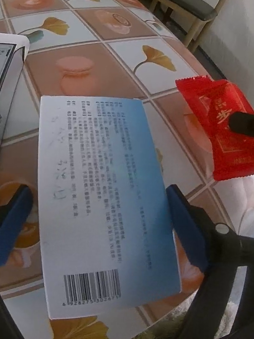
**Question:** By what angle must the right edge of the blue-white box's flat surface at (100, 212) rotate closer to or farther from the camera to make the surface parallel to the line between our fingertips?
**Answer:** Turn it closer to the camera by 9 deg

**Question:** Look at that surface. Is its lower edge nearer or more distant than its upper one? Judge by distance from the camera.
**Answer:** Nearer

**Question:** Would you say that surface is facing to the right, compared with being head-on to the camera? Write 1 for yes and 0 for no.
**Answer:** 1

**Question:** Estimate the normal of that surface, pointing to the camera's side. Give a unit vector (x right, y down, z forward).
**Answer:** [0.30, -0.37, -0.88]

